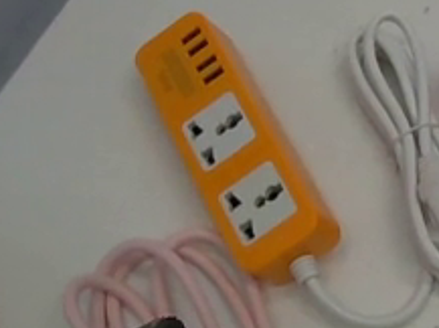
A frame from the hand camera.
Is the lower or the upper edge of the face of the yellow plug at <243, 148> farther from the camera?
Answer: The upper edge
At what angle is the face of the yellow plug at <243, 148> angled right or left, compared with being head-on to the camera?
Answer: 31 deg left
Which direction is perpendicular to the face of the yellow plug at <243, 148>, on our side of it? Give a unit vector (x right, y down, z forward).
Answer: x=-0.50, y=-0.32, z=-0.80
